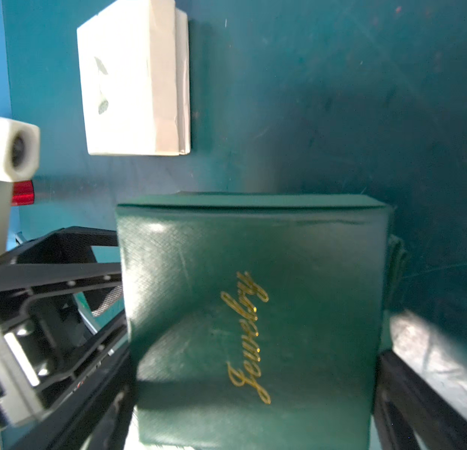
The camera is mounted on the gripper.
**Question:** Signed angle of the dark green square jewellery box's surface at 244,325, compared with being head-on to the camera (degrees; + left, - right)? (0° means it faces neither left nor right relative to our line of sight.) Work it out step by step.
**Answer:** Normal (right, down, forward): x=-0.11, y=0.20, z=-0.97
Result: 4

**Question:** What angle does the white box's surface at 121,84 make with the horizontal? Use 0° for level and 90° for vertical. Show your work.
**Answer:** Normal (right, down, forward): x=-0.60, y=0.17, z=-0.78
Up: x=-0.63, y=0.14, z=-0.76
Result: 3 degrees

